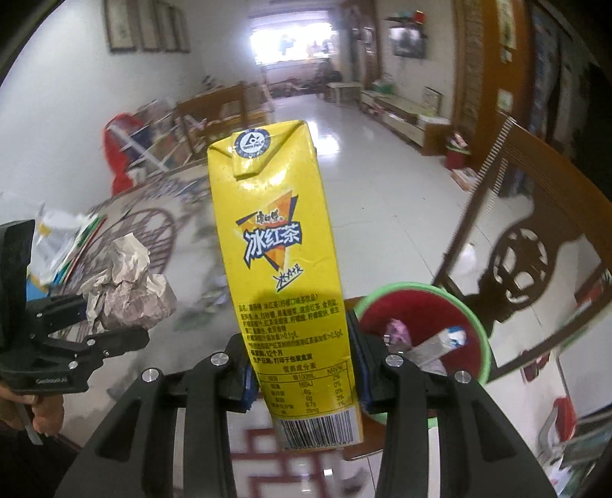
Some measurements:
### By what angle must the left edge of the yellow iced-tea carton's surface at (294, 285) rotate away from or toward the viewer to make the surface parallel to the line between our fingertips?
Turn it 1° away from the viewer.

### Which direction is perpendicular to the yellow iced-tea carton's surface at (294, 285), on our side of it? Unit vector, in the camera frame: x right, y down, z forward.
[0.01, 0.00, -1.00]

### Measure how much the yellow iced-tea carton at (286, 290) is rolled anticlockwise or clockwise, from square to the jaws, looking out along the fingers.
11° anticlockwise.

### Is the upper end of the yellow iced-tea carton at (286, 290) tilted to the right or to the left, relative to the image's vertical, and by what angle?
12° left.

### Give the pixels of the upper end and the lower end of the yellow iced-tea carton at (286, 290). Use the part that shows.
(257, 125) and (324, 452)

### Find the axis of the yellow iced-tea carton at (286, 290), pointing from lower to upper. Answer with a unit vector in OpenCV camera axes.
[-0.19, -0.98, 0.00]

